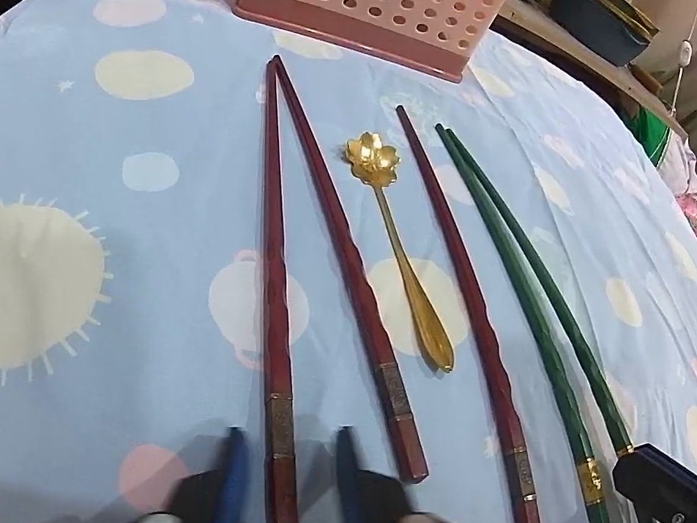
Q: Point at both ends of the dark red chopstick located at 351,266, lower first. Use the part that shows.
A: 415,481 and 275,55
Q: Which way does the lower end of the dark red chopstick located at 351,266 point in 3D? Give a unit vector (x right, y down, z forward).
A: [0.26, 0.80, -0.54]
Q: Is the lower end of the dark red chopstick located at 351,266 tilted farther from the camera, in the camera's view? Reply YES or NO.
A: NO
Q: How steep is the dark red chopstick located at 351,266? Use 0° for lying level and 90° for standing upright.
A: 1 degree
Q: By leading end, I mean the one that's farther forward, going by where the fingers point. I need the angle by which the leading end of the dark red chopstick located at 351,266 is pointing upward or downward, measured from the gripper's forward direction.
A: 47 degrees up
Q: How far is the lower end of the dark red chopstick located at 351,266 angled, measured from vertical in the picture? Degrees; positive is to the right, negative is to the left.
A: 18
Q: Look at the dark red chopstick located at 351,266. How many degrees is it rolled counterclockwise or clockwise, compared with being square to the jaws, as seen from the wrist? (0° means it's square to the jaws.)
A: 15 degrees CCW
